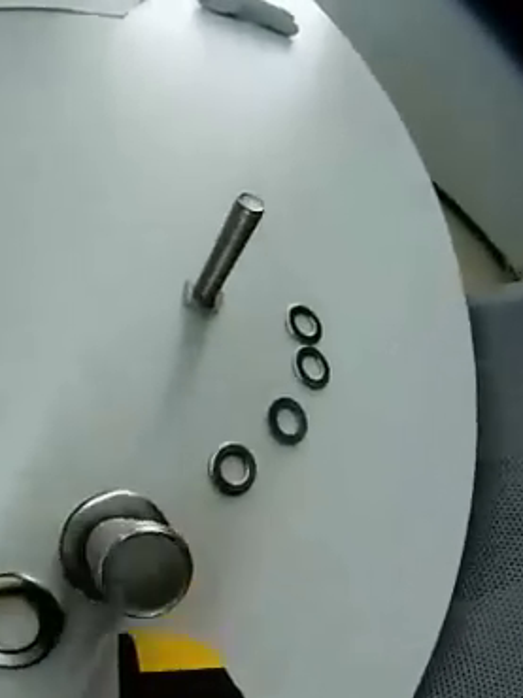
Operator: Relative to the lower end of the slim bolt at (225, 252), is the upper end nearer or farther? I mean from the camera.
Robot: Nearer
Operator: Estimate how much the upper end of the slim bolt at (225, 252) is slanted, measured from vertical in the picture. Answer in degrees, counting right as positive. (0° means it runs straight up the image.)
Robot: 28
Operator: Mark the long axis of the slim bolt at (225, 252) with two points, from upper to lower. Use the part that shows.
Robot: (254, 195) and (194, 310)
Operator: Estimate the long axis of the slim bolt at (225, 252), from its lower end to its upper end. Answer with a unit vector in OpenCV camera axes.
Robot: x=0.44, y=-0.39, z=-0.81
